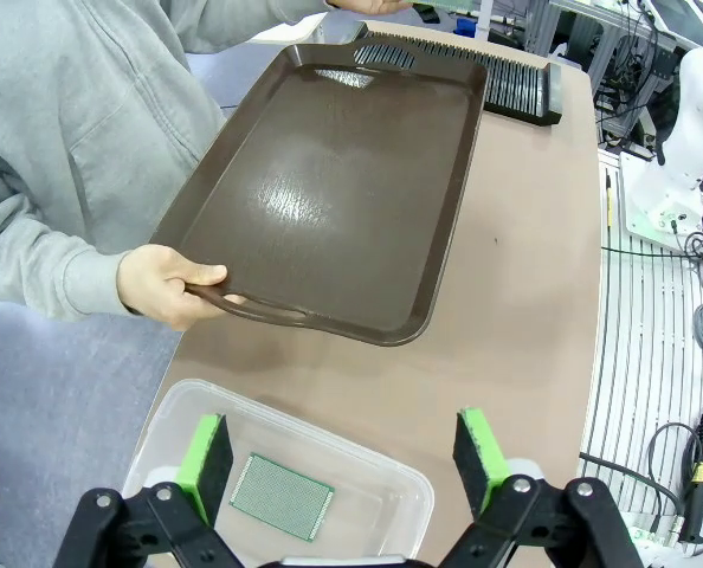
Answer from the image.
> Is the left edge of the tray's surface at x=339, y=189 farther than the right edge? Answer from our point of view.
yes
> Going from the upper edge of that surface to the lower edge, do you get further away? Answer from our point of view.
no
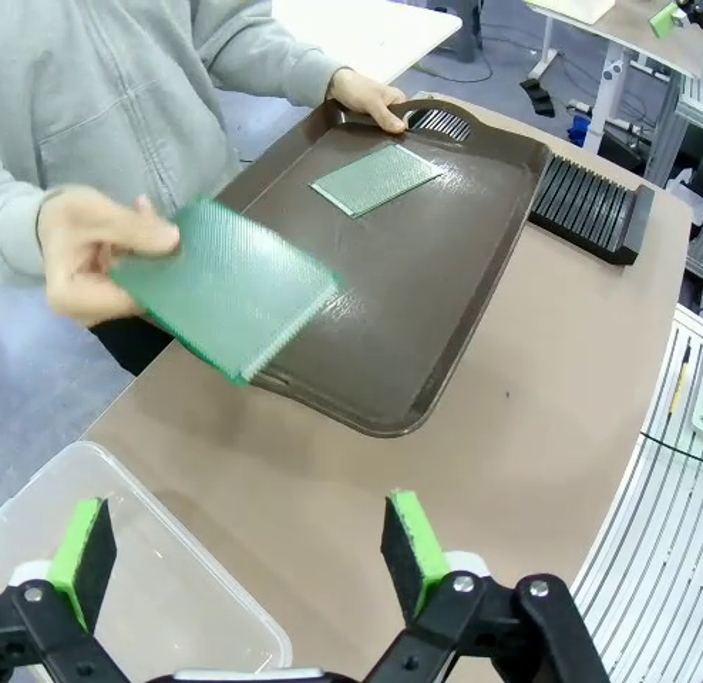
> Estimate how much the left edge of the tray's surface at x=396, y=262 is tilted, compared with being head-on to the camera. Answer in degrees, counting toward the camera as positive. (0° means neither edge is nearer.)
-7
